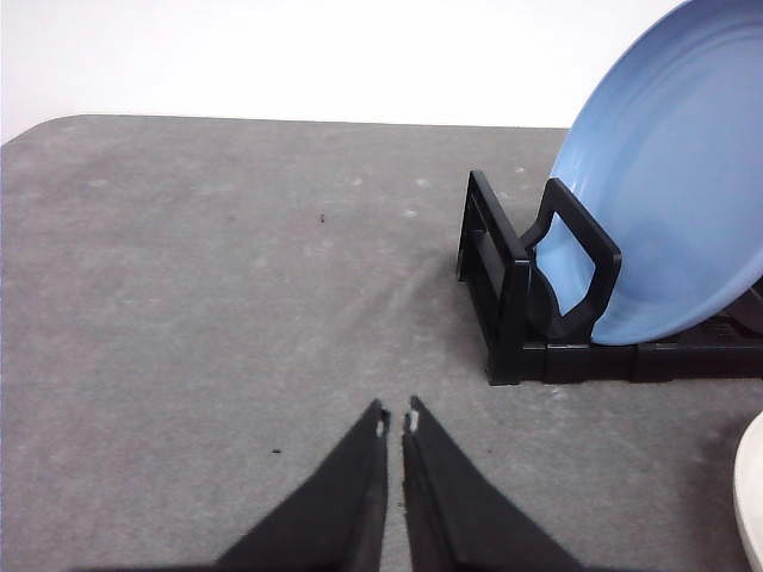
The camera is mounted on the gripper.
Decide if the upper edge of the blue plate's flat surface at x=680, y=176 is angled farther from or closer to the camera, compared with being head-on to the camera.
Farther.
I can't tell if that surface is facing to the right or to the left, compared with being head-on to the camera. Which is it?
Left.
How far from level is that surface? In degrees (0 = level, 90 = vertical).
73 deg.
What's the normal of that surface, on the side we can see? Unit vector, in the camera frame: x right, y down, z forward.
(-0.95, -0.25, -0.20)
